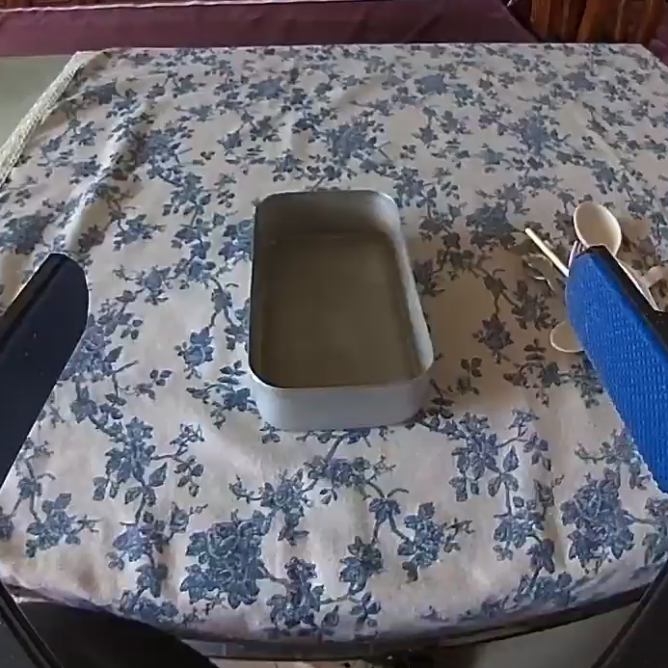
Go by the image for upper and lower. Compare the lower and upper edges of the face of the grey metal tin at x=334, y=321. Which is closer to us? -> the lower edge
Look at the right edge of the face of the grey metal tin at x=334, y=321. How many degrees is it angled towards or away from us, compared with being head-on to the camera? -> 2° away from us
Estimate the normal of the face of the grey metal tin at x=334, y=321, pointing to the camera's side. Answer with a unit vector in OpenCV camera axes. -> x=0.02, y=-0.63, z=-0.78
